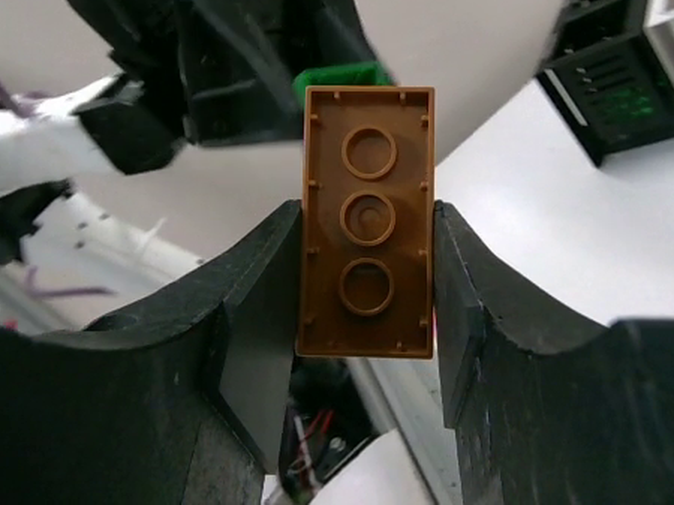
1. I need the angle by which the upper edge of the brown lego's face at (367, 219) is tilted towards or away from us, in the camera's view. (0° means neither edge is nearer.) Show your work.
Normal (right, down, forward): (-0.08, -0.06, -0.99)
Result: Away by 7°.
